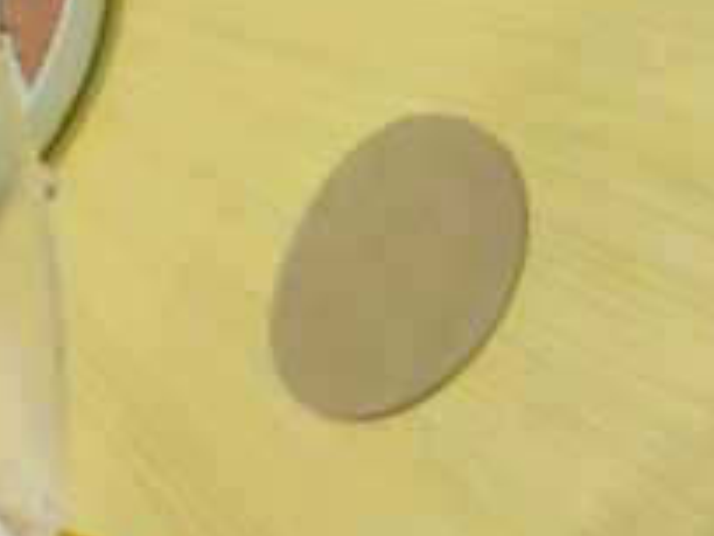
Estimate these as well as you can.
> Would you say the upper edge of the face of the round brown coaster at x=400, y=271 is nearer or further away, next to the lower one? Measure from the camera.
Further away.
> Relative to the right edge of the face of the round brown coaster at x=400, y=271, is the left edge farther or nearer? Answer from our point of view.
Farther.
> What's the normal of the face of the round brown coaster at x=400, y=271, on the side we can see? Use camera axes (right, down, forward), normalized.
x=-0.67, y=-0.36, z=-0.65
